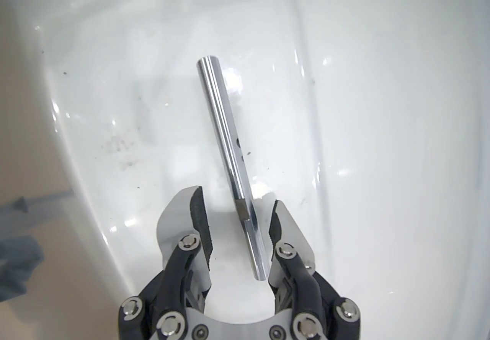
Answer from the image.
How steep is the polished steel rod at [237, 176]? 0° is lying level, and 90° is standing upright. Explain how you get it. Ends: upper [205, 56]; lower [264, 279]
Axis, lower to upper (right, down, forward): [-0.25, -0.97, -0.06]
Up: [0.07, 0.04, -1.00]
Result: 0 degrees.
